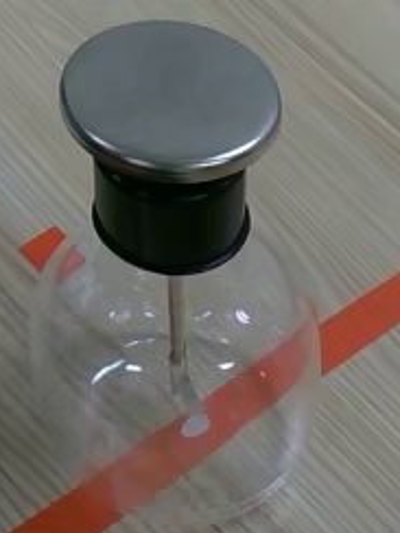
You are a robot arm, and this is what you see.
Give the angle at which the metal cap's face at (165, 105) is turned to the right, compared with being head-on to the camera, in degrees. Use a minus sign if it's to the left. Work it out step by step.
Normal (right, down, forward): x=-0.02, y=-0.65, z=-0.76
Result: -3
